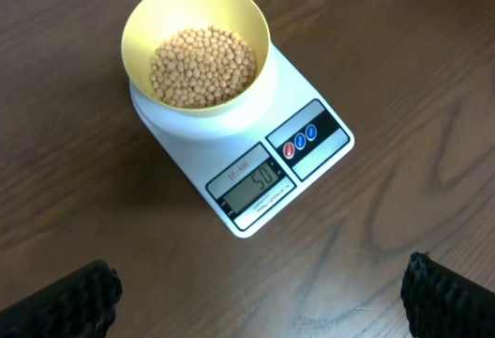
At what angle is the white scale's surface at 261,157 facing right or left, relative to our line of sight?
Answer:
7° right
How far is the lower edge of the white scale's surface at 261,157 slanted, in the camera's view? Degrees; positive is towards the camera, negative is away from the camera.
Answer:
12
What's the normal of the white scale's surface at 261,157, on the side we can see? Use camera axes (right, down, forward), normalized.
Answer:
[0.08, -0.16, -0.98]
